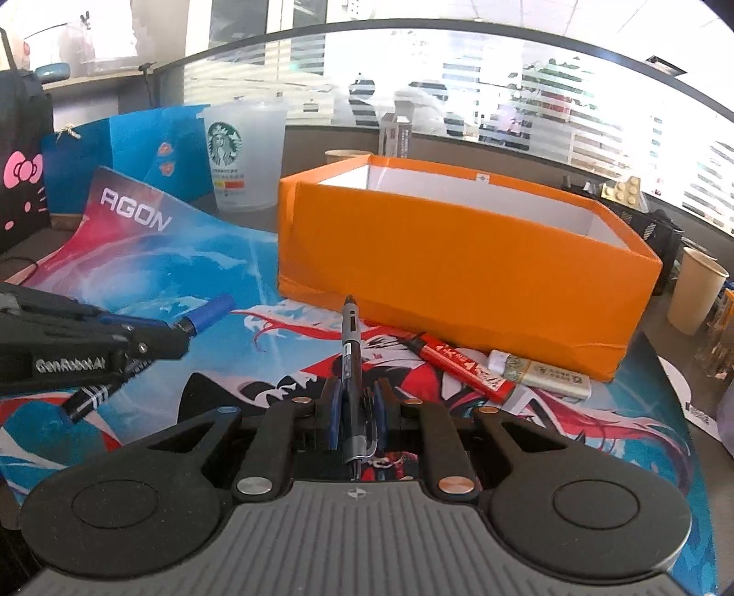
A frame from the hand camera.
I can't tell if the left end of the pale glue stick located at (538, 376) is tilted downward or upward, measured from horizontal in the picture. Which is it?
Up.
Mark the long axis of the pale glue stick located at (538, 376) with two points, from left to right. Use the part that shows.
(484, 360) and (592, 391)
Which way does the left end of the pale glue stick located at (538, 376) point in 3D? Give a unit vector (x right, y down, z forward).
(-0.92, -0.27, 0.27)
